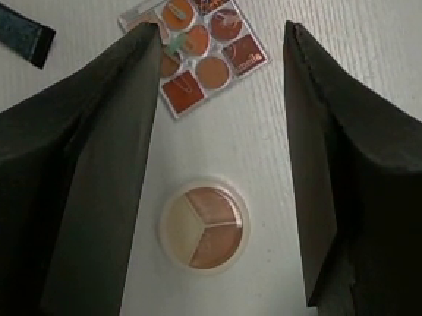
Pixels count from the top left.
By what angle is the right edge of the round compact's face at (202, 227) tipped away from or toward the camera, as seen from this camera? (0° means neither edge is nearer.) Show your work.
Normal (right, down, forward): [-0.03, 0.05, -1.00]
Result: Toward by 3°.

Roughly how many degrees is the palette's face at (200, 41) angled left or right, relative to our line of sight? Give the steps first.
Normal (right, down, forward): [-0.03, 0.04, -1.00]
Result: Left by 3°.

